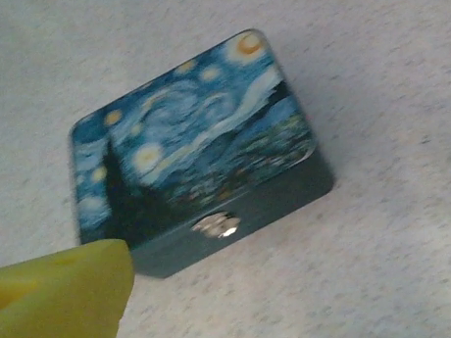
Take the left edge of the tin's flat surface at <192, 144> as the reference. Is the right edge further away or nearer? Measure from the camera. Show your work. Normal (right, down, forward): x=-0.44, y=-0.35, z=-0.83
Result: nearer
